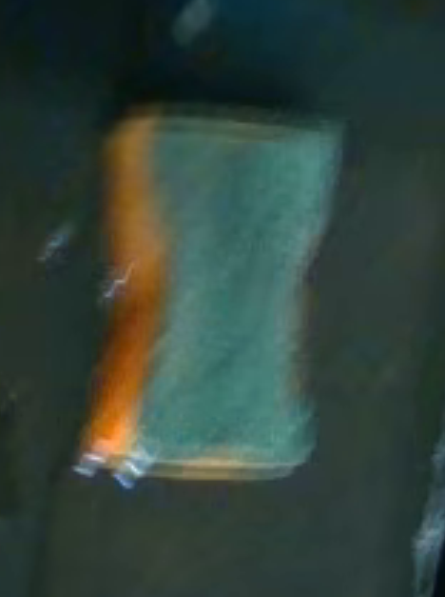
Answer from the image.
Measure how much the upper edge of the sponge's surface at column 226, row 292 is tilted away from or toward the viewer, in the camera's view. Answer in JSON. {"direction": "toward", "degrees": 1}
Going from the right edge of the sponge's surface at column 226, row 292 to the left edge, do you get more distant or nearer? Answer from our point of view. Nearer.
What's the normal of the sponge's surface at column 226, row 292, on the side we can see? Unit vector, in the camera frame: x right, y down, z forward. [0.26, 0.02, -0.96]
